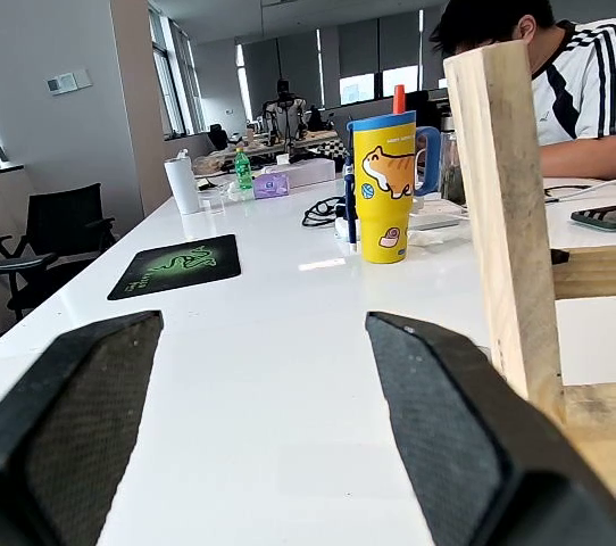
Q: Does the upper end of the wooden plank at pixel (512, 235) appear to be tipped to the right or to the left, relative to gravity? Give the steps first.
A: Ends: upper (479, 45); lower (540, 419)
Axis, lower to upper (right, down, forward): (-0.33, -0.90, -0.29)
Up: (-0.10, -0.91, -0.40)
Result: left
